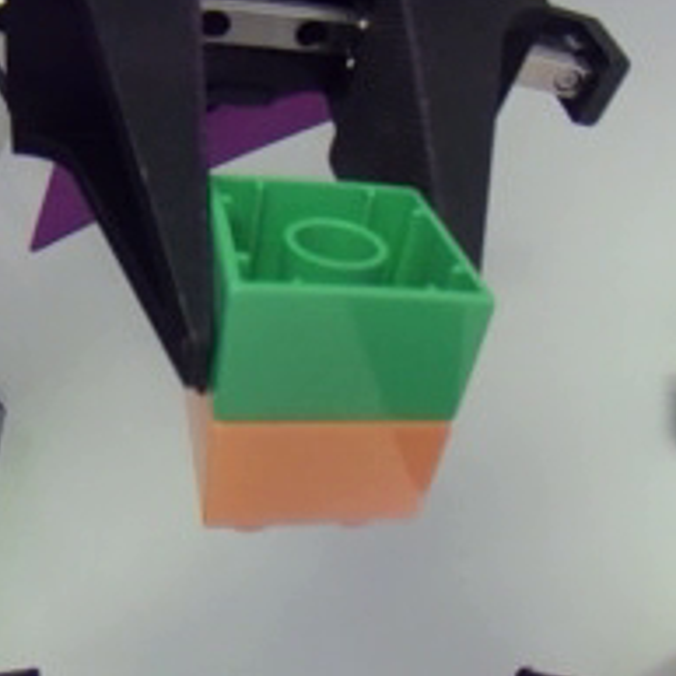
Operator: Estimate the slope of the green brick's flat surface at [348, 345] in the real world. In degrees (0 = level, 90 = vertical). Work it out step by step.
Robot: Normal (right, down, forward): x=0.21, y=0.56, z=-0.80
Up: x=-0.31, y=-0.75, z=-0.58
Result: 89 degrees
